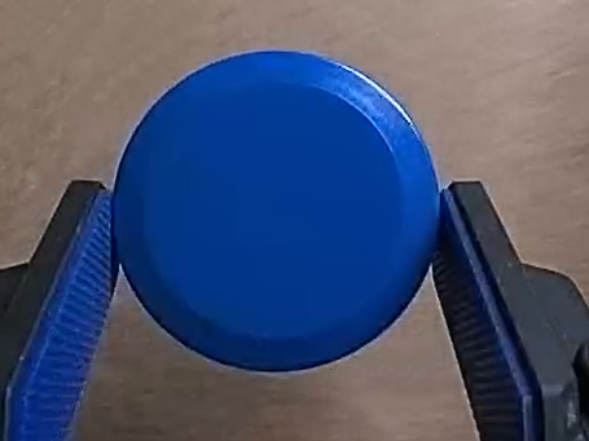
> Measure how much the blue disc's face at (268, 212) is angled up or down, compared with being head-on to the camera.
Up by 2 degrees.
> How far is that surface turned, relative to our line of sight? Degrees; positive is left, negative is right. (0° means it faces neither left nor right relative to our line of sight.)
3
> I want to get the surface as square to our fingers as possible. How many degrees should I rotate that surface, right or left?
Turn it right by 3 degrees.
